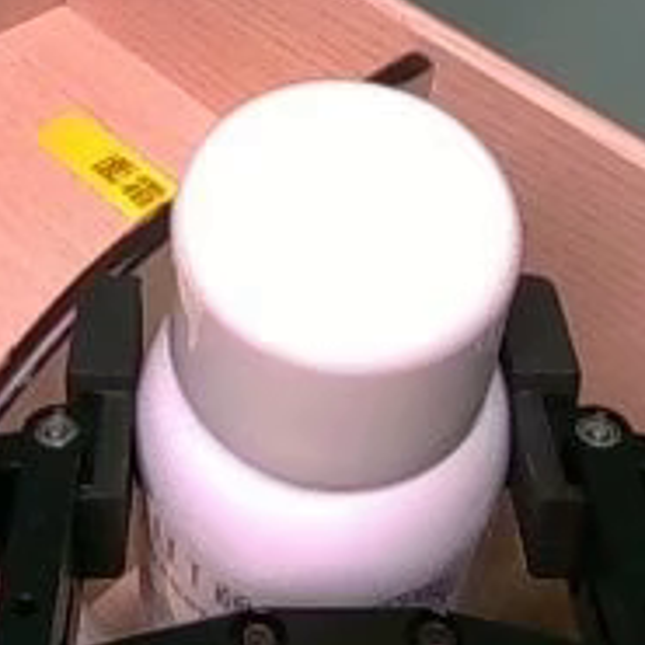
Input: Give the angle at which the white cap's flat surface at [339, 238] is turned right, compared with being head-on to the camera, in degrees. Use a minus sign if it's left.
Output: 3
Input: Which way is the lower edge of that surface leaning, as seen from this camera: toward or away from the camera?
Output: toward
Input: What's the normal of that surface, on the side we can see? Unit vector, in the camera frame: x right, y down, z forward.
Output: x=0.04, y=-0.56, z=-0.83
